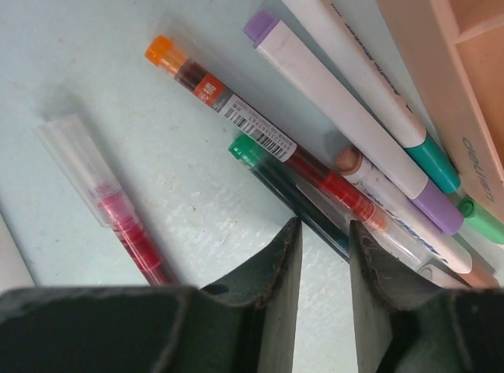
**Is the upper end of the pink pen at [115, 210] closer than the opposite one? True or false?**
True.

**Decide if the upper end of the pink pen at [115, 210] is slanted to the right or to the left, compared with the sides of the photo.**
Left.

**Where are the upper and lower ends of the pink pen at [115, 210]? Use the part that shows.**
[52, 121] and [169, 288]

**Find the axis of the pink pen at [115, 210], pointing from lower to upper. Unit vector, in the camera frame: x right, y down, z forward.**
(-0.39, -0.85, -0.36)

